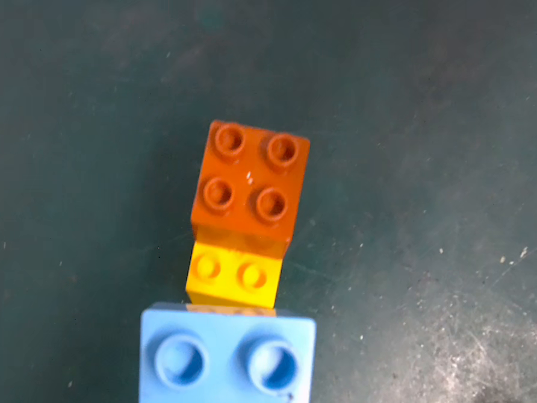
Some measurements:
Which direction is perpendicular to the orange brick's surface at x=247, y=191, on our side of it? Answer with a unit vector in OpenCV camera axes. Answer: x=0.07, y=-0.32, z=-0.94
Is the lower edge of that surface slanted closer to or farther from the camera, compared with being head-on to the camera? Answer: Closer
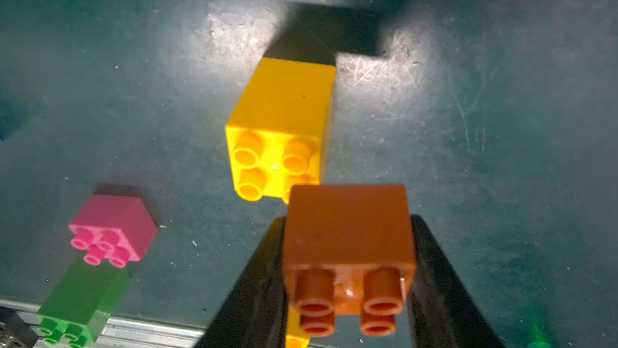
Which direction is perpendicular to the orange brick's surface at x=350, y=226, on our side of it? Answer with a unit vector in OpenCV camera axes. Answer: x=0.00, y=-0.50, z=-0.86
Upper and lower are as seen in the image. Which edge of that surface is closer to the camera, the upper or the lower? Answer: Lower
